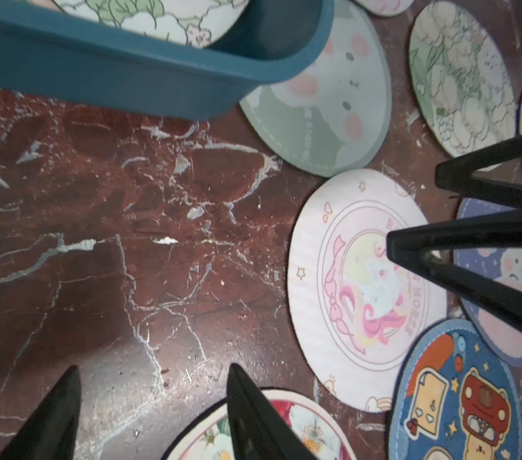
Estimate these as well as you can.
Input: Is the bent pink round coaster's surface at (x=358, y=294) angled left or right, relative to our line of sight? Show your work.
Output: Normal (right, down, forward): (0.64, -0.10, -0.76)
Result: Right
